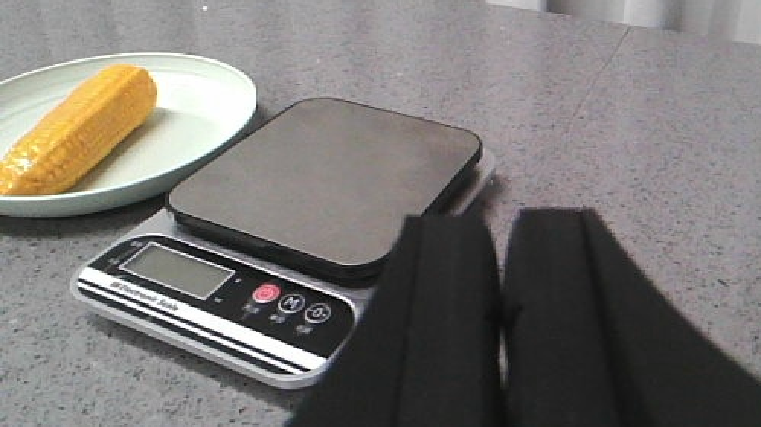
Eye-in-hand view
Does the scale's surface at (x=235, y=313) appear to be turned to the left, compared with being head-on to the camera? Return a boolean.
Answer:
True
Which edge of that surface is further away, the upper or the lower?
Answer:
Upper.
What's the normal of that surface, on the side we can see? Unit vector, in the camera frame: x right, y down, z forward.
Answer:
x=-0.11, y=-0.75, z=-0.65
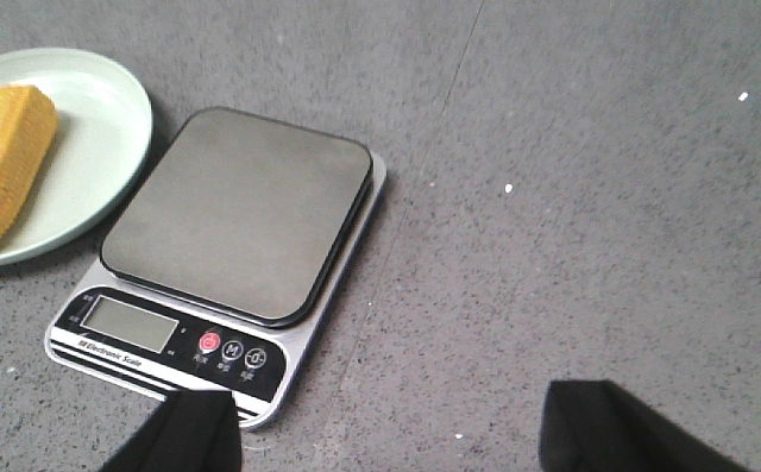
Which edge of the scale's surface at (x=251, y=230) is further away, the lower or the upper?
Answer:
Upper.
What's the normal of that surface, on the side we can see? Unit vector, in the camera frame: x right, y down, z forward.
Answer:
x=-0.03, y=-0.55, z=-0.83
